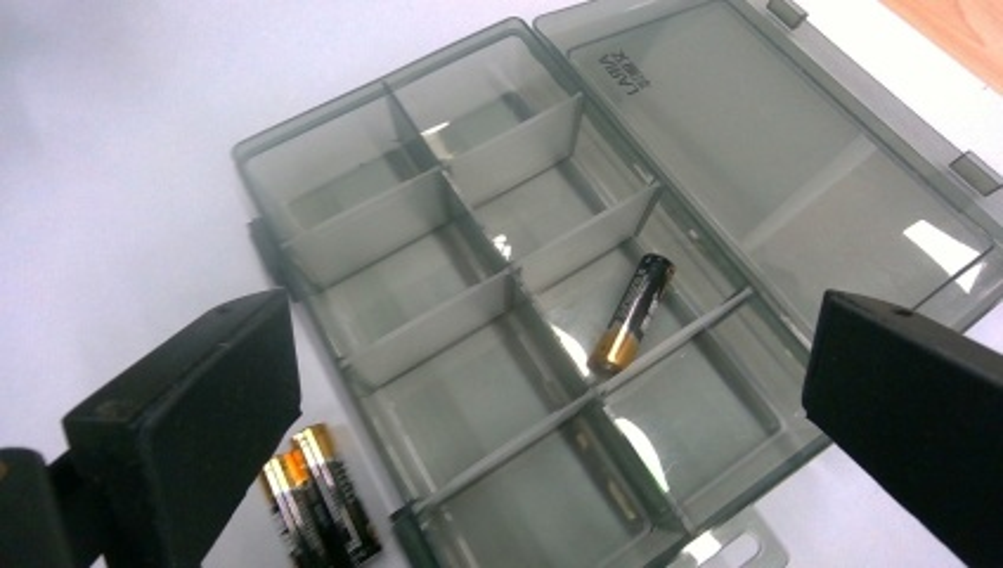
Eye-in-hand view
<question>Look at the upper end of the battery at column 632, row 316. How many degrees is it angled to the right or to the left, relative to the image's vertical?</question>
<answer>right by 26°</answer>
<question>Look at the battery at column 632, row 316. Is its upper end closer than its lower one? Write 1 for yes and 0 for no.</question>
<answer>0</answer>
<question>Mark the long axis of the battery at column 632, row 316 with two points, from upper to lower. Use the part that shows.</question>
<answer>column 661, row 255 and column 603, row 376</answer>
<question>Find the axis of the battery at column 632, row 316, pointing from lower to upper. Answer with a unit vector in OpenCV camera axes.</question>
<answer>[0.49, -0.82, 0.31]</answer>
